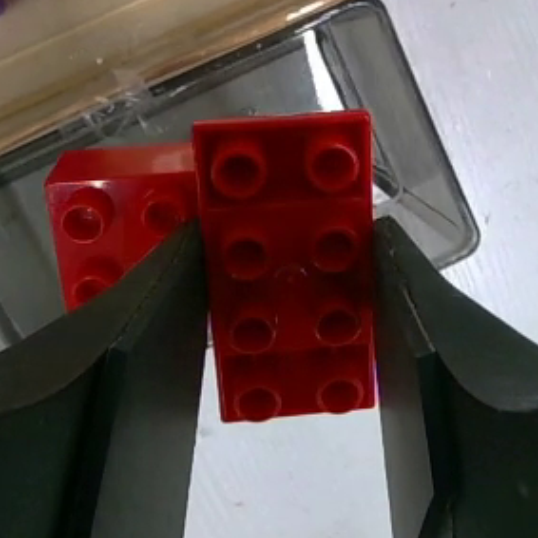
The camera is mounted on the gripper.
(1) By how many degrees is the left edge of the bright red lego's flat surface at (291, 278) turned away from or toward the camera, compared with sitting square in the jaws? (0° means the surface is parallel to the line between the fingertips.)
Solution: Toward by 2 degrees.
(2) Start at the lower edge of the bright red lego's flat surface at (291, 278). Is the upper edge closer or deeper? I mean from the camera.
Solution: Closer.
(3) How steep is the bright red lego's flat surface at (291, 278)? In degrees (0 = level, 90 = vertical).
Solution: 10 degrees.
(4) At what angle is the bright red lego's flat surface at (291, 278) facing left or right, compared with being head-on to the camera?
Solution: 0 degrees.
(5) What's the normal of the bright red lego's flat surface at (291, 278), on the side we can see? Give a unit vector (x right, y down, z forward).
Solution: (-0.03, 0.41, -0.91)
